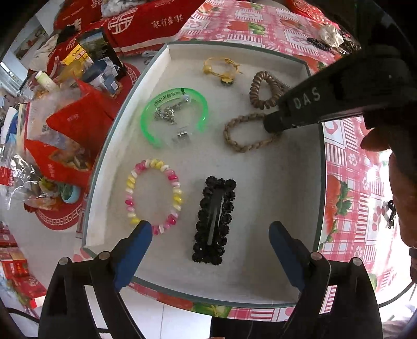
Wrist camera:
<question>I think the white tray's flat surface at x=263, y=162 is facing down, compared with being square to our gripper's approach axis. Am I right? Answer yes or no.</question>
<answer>no</answer>
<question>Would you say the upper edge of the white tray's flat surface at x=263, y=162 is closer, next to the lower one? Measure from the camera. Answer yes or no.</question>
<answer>no</answer>
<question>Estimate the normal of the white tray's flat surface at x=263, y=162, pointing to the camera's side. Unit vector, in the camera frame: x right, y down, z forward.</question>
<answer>(-0.05, -0.27, -0.96)</answer>
